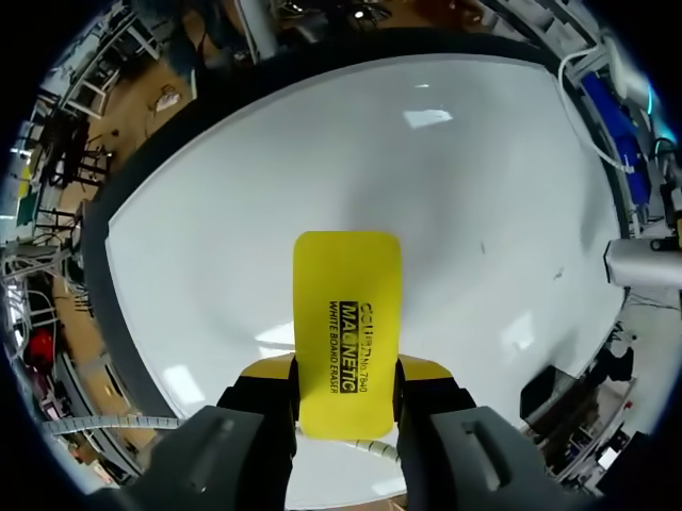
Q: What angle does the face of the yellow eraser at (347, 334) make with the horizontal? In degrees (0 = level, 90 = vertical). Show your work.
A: Normal (right, down, forward): [-0.02, -0.12, -0.99]
Up: [-0.03, 0.01, -1.00]
Result: 7 deg
